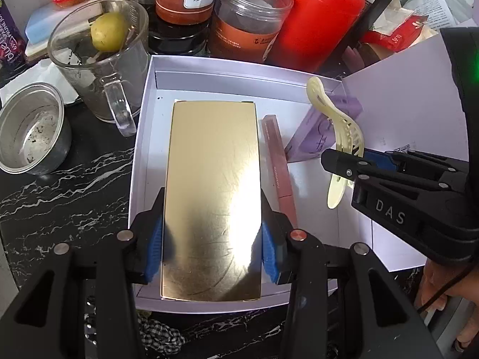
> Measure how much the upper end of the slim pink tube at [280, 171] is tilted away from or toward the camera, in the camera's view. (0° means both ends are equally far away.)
away by 13 degrees
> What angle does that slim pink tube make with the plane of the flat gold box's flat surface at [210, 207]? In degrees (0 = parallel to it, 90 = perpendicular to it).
3 degrees
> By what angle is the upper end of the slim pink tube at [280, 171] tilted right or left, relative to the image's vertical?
left by 12 degrees
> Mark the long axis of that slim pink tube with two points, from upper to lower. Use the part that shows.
[267, 115] and [291, 228]
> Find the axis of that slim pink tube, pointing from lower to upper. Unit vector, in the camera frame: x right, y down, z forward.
[-0.15, -0.97, 0.21]
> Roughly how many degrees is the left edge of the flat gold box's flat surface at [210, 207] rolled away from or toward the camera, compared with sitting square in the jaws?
0 degrees
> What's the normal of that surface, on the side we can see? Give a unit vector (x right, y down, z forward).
[0.14, -0.18, -0.97]
